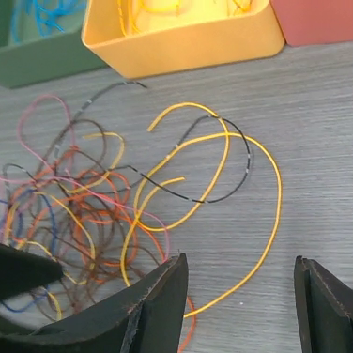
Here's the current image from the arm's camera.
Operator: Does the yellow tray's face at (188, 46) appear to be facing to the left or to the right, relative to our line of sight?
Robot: left
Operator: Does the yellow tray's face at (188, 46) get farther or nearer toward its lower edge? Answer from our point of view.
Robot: farther
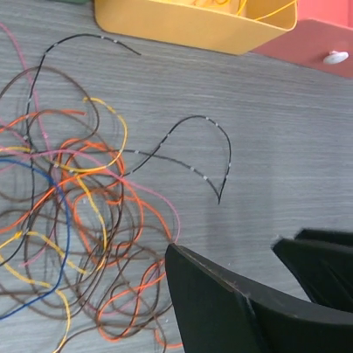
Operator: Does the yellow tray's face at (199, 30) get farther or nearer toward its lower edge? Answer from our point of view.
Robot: farther
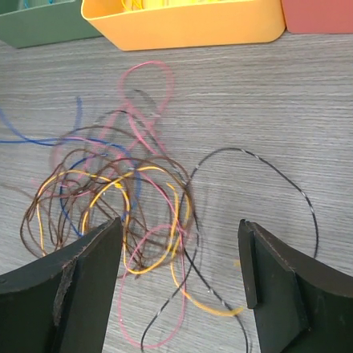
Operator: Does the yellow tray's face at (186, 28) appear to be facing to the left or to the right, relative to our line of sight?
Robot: left
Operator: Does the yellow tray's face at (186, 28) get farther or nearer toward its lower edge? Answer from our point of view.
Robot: farther
